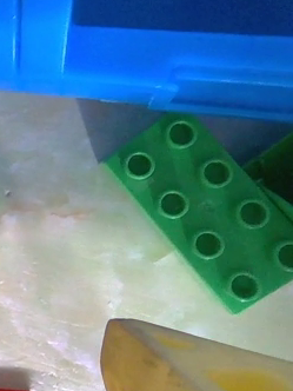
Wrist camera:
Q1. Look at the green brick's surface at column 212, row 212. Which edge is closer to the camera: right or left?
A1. left

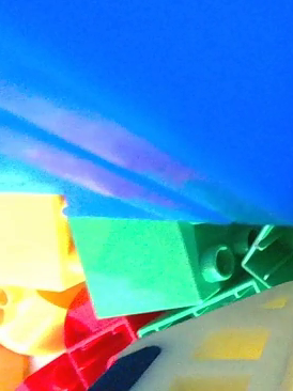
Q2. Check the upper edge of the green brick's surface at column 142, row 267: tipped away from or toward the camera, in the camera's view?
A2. toward

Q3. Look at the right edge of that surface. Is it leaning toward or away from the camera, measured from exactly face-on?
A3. toward

